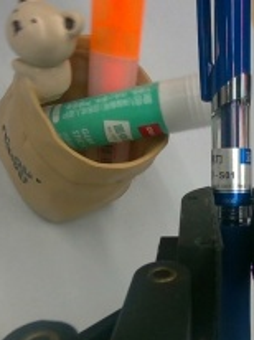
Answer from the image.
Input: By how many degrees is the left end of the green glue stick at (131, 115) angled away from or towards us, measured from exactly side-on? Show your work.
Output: Ends: left (49, 130); right (208, 100)
Axis, right to left (right, down, forward): x=-0.92, y=0.16, z=0.36
Result: away by 20 degrees
